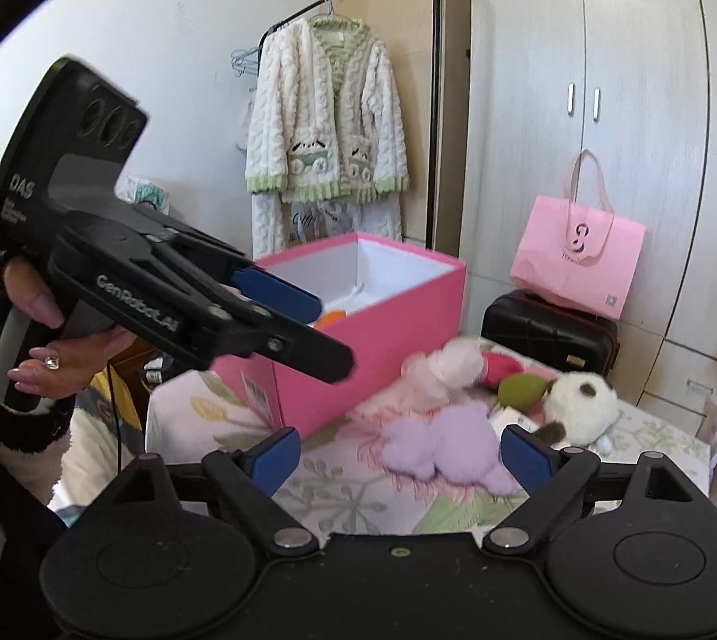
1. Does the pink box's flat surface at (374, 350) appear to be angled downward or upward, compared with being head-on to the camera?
down
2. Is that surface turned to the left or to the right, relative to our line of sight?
right
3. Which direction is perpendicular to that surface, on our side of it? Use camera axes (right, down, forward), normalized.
[0.69, 0.35, -0.64]
